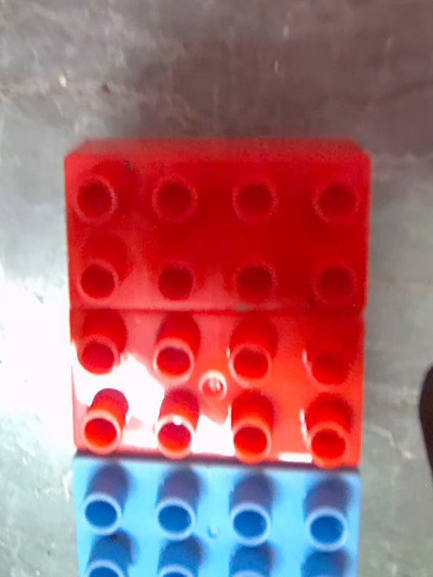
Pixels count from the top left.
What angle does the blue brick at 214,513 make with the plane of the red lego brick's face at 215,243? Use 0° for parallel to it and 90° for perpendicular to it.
0°
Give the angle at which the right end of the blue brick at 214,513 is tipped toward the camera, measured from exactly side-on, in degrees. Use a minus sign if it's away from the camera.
0
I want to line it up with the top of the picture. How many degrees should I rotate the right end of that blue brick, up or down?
turn it up by 4°
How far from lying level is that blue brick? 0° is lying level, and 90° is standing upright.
0°
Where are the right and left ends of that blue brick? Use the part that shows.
364,524 and 68,503
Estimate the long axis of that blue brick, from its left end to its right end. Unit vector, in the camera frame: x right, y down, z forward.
x=1.00, y=0.04, z=-0.01
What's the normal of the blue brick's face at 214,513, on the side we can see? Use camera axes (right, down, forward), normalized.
x=-0.03, y=0.42, z=-0.91
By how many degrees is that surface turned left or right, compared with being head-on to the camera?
left by 3°
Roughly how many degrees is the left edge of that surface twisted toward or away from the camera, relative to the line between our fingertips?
away by 3°
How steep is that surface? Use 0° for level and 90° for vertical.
0°
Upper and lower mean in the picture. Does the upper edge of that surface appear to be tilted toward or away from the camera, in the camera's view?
toward
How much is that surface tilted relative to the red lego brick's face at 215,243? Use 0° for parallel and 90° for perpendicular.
0°
